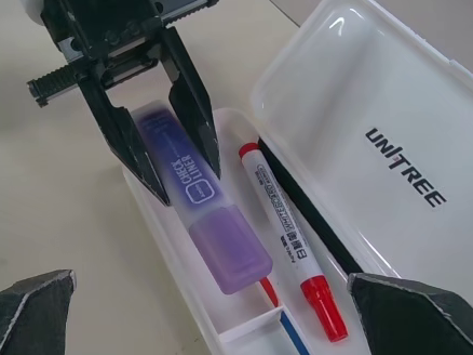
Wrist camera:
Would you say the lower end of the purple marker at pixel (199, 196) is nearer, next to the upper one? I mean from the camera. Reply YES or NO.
YES
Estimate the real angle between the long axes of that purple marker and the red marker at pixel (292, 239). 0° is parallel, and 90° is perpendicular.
11 degrees
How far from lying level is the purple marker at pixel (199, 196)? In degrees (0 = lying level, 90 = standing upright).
4 degrees
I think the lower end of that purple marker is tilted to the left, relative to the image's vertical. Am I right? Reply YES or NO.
NO
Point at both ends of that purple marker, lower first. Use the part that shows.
(252, 284) and (144, 105)
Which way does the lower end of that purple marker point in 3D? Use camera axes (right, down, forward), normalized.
[0.50, 0.75, -0.44]
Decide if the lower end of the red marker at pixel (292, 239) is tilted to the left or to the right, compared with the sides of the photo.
right
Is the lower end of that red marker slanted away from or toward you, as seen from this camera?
toward
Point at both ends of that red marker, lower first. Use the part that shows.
(339, 340) and (246, 144)
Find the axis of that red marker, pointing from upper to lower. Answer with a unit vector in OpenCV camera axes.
[0.34, 0.76, -0.56]
